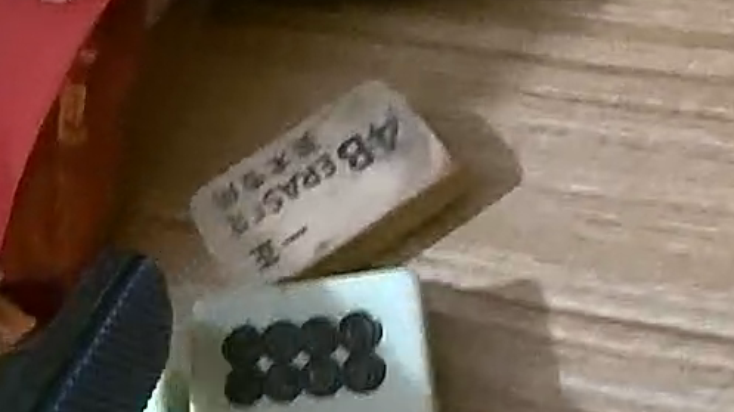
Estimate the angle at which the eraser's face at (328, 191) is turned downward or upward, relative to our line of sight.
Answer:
Up by 29 deg.
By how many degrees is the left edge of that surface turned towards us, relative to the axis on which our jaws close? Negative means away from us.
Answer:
-7
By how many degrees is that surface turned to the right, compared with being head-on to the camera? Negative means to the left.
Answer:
-16
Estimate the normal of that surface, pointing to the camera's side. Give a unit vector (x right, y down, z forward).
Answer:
(-0.21, -0.45, -0.87)
